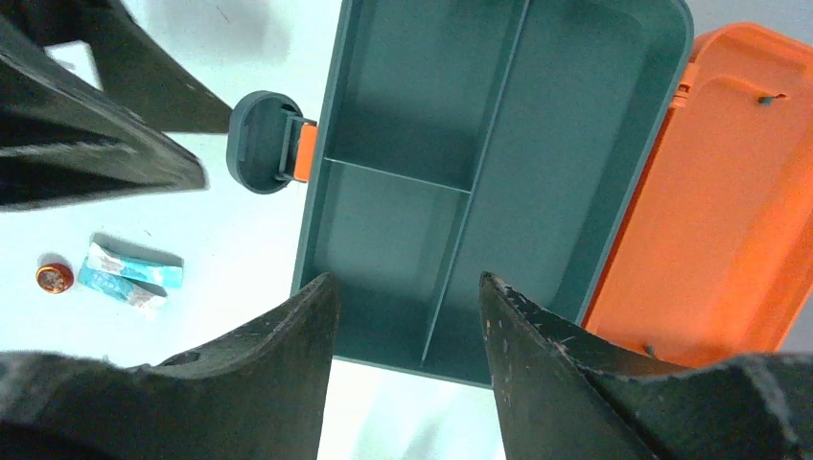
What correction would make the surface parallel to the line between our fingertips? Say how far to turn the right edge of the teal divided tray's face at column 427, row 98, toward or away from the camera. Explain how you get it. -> Normal (right, down, forward): (0.08, 0.29, -0.95)
Line between the fingertips: (1.00, 0.00, -0.01)
Result: turn it 5 deg toward the camera
